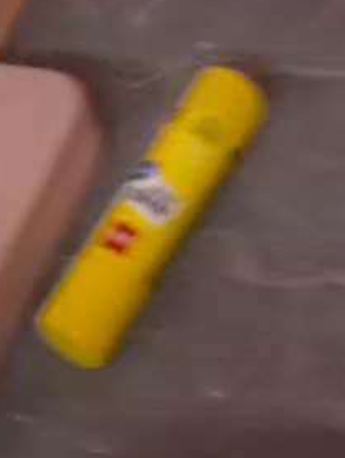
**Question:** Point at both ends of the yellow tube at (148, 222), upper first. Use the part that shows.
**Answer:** (247, 75) and (59, 353)

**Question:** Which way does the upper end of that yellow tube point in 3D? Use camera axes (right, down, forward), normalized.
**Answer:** x=0.56, y=-0.75, z=0.36

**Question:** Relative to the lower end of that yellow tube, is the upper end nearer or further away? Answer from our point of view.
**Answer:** further away

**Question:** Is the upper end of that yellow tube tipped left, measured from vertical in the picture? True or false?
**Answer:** false

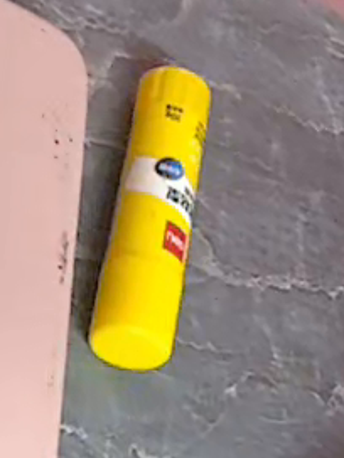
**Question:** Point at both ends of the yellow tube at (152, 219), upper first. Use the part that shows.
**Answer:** (180, 67) and (123, 368)

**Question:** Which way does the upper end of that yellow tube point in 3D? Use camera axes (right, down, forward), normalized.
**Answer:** x=0.16, y=-0.83, z=0.53

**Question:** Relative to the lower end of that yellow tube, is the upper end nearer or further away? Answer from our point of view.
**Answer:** further away

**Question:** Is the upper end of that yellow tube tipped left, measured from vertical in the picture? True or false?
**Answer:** false

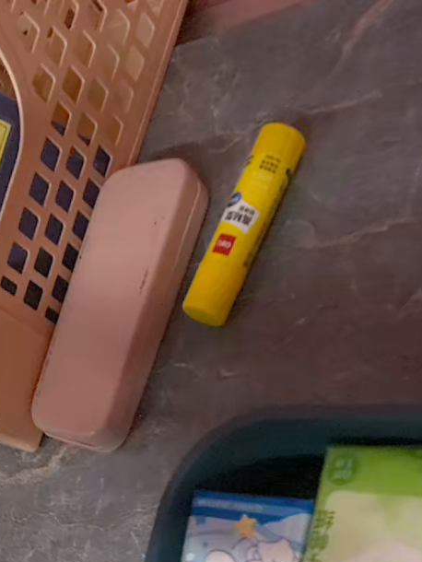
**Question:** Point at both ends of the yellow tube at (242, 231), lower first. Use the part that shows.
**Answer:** (199, 321) and (291, 126)

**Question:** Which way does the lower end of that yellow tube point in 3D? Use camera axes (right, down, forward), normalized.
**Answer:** x=-0.41, y=0.87, z=-0.28

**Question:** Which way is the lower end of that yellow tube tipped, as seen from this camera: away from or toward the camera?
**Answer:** toward the camera

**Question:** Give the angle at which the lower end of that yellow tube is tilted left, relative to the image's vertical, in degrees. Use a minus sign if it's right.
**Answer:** 25

